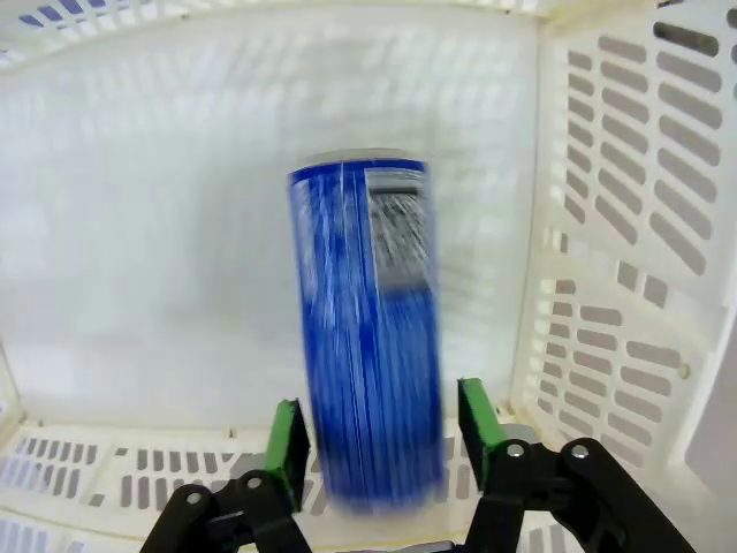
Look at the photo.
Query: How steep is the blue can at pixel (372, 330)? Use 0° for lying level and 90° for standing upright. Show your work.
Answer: Ends: upper (361, 152); lower (383, 509)
Axis, lower to upper (right, down, forward): [-0.06, -1.00, -0.03]
Up: [0.10, 0.32, -0.94]
Result: 17°
